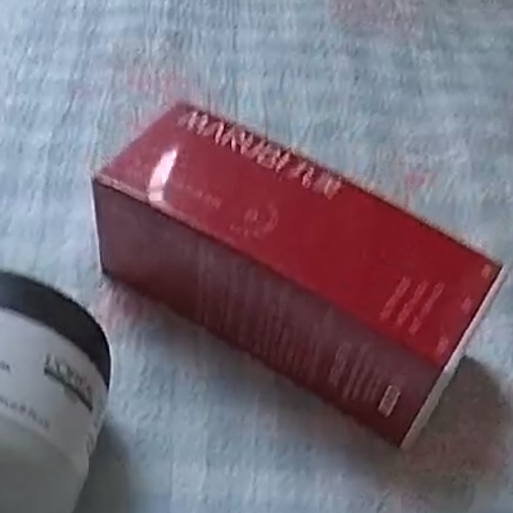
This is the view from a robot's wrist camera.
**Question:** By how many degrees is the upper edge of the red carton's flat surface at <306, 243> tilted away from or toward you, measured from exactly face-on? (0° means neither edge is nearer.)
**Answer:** Away from me by 40°.

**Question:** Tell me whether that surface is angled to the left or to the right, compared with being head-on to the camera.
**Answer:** To the right.

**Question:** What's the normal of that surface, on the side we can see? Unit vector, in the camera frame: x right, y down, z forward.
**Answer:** [0.08, -0.62, -0.78]

